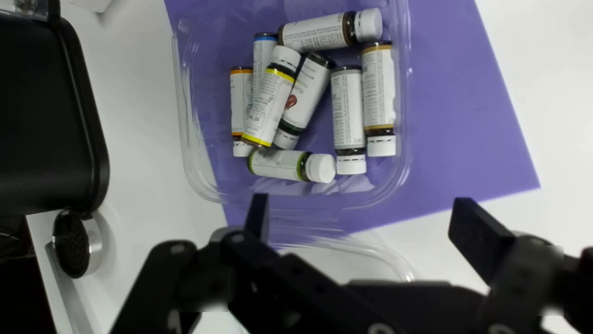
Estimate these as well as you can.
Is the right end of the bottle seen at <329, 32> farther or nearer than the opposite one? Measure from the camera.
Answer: Nearer
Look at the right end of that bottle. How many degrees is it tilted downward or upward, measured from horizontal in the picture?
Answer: Up by 10°
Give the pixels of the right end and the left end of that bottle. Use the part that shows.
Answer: <382, 23> and <278, 41>
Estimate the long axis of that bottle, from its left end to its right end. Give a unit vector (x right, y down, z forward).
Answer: x=0.89, y=0.02, z=-0.46
